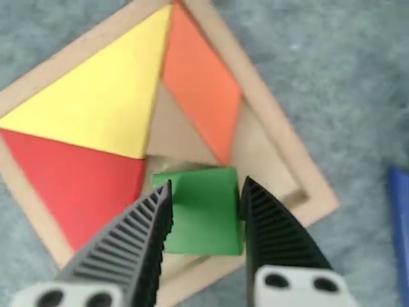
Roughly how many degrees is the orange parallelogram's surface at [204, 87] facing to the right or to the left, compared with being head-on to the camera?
4° left.
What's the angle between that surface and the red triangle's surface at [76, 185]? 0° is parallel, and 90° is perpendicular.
2°.
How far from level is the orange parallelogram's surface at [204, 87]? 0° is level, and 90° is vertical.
2°.
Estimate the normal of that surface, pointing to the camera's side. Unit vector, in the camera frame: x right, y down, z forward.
[-0.07, 0.04, -1.00]
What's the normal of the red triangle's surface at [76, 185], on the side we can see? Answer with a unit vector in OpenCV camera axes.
[-0.07, 0.00, -1.00]
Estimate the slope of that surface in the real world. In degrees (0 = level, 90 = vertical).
0°.
